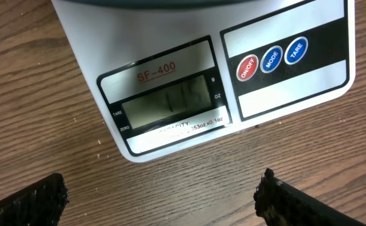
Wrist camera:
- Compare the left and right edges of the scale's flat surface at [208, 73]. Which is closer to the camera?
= The left edge
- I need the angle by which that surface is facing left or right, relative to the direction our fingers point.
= 3 degrees right
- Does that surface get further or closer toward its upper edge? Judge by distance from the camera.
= Closer
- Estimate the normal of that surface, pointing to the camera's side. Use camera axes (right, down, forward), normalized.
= [0.12, 0.33, -0.94]
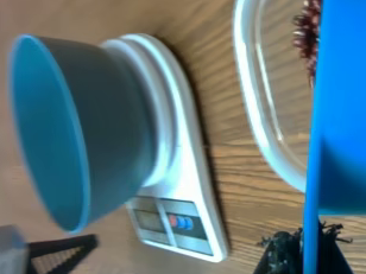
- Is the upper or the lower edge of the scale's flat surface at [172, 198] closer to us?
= The upper edge
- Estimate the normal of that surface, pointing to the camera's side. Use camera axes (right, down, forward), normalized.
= [-0.81, 0.30, -0.51]
